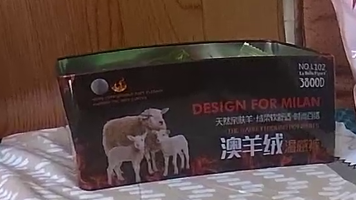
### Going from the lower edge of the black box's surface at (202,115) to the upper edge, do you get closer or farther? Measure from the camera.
closer

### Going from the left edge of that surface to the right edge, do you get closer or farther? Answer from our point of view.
farther

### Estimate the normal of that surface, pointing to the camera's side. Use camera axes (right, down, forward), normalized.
(0.25, 0.19, -0.95)

